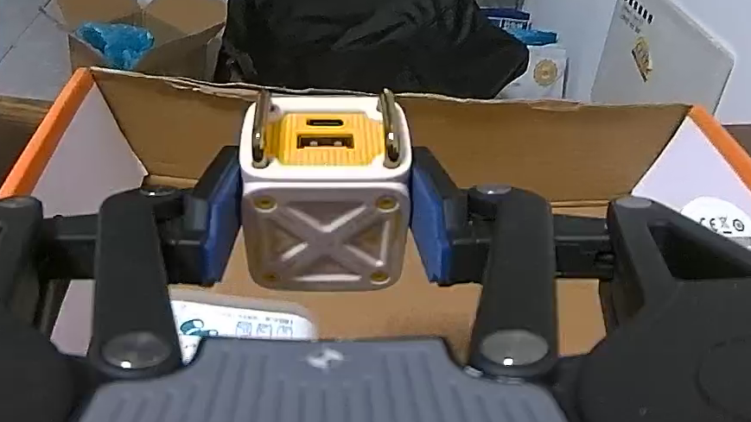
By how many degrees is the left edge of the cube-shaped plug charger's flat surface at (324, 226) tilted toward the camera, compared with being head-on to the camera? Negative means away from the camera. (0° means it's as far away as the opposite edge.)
2

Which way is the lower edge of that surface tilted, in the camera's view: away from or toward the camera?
Away from the camera.

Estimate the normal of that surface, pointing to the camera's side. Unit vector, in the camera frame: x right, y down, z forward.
[0.08, 0.75, -0.66]

